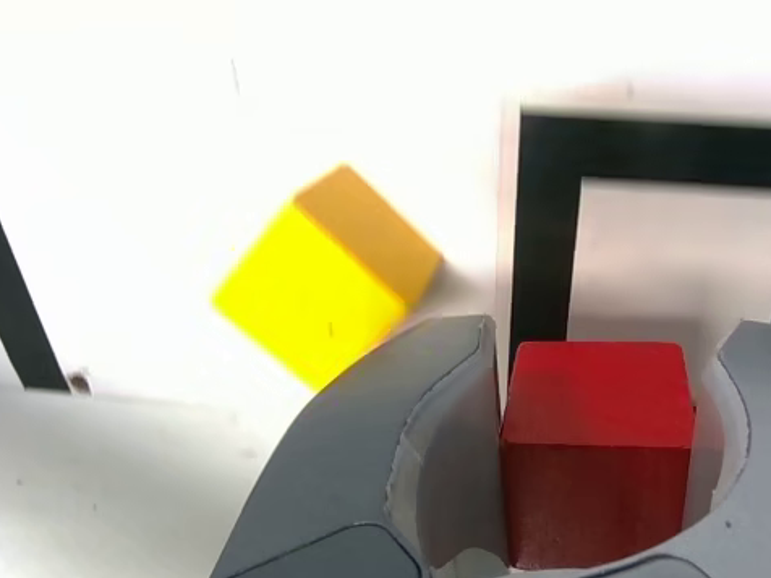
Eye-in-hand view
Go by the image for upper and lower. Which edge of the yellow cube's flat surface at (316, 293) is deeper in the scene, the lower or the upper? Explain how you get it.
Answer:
Normal (right, down, forward): (-0.26, 0.39, -0.88)
Result: the lower edge
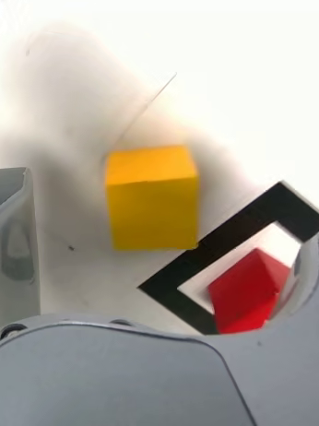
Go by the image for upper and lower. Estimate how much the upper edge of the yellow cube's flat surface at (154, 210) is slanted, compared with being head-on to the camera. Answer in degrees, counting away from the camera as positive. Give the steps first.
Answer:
Normal (right, down, forward): (0.07, 0.51, -0.86)
Result: -30
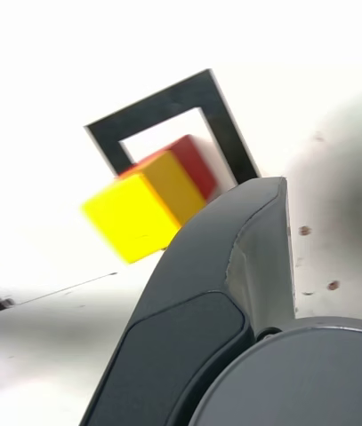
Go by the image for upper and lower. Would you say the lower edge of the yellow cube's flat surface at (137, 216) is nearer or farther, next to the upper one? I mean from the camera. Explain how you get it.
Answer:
Normal (right, down, forward): (-0.30, 0.44, -0.85)
Result: farther
